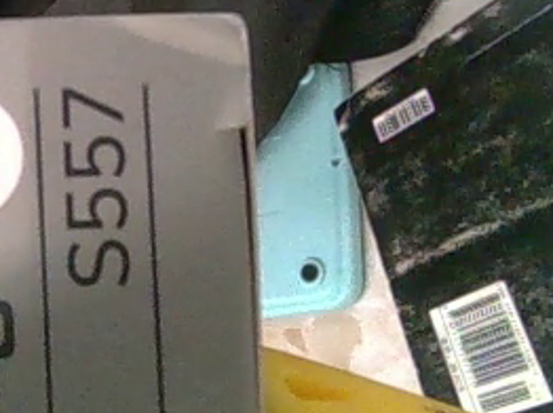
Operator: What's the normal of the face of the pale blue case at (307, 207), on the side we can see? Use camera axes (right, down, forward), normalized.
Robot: x=-0.51, y=-0.26, z=-0.82
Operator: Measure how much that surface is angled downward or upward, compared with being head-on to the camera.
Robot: up by 17 degrees
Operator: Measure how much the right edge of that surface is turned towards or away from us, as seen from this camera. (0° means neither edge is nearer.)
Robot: towards by 30 degrees
